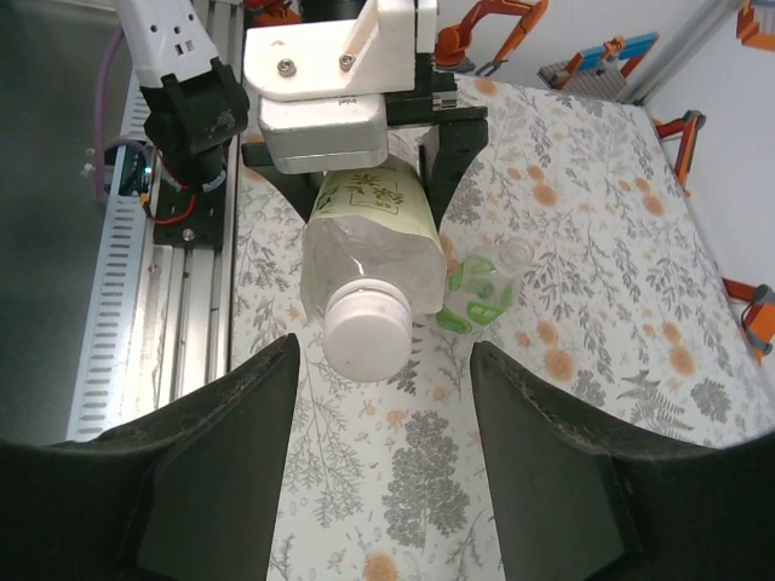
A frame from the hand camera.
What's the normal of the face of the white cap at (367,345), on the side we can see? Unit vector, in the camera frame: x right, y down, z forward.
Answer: [0.09, 0.51, -0.85]
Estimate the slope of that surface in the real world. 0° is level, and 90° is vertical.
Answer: 57 degrees
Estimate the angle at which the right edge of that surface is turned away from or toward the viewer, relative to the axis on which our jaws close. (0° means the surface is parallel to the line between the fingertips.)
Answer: 6 degrees away from the viewer
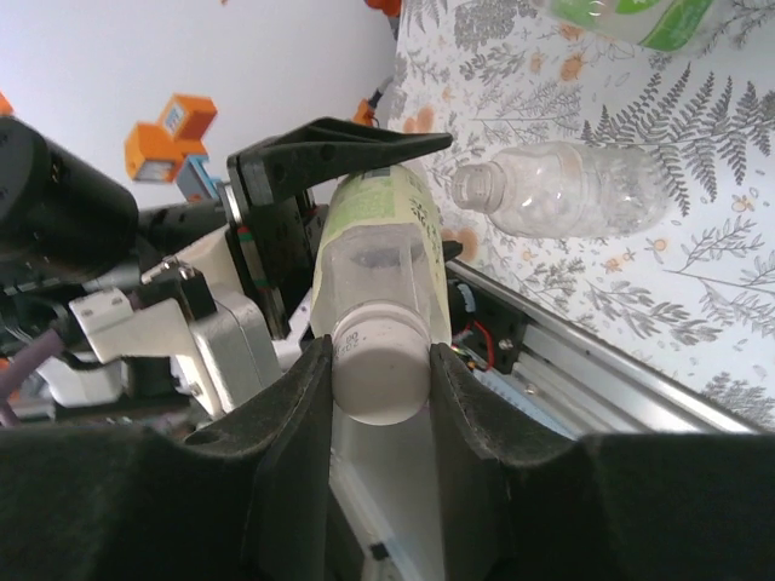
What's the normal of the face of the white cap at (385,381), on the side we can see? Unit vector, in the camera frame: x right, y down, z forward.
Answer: [0.02, 0.38, -0.92]
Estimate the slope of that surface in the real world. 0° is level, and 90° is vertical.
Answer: 65 degrees
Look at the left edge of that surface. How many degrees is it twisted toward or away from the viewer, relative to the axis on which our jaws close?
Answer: 2 degrees toward the viewer
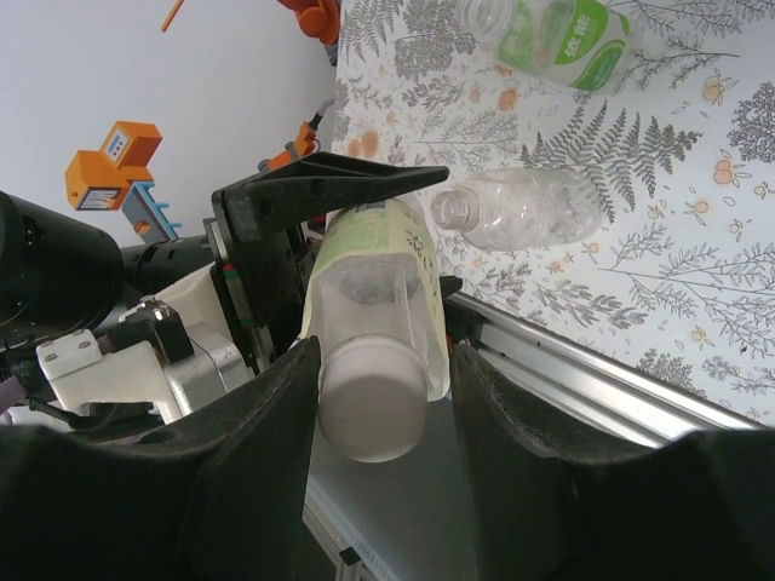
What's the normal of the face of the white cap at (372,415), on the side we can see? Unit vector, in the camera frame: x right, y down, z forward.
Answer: [-0.02, 0.18, -0.98]
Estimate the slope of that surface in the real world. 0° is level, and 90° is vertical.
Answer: 51 degrees
